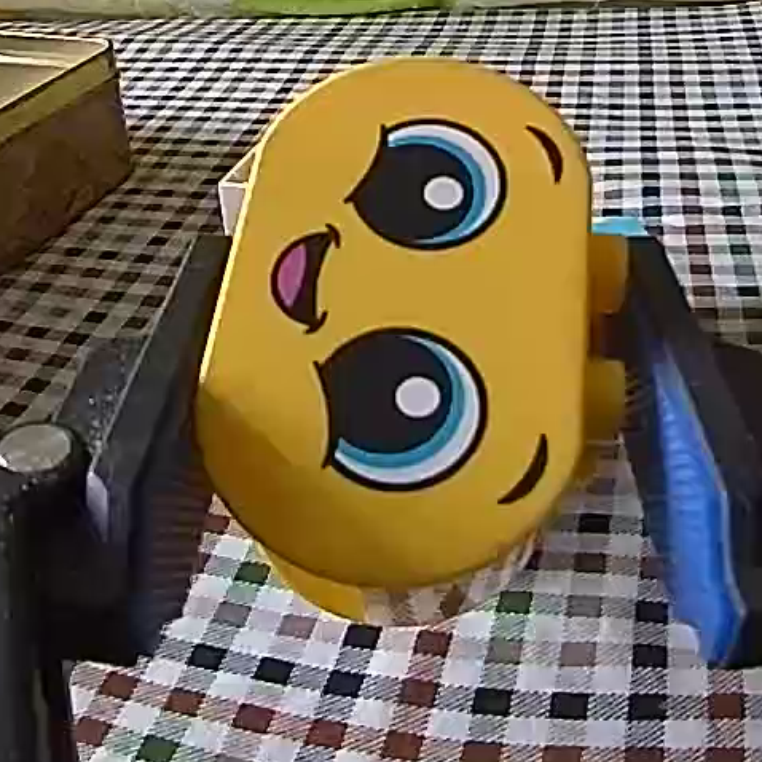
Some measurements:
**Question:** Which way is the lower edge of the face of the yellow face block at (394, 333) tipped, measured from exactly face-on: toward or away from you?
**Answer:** toward

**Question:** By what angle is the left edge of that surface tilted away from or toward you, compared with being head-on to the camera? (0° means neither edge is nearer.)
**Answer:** 2 degrees away

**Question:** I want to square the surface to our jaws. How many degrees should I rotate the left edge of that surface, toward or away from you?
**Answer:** turn it 1 degree toward me

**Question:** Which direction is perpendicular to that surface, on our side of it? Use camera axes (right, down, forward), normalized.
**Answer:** [-0.04, -0.35, -0.94]

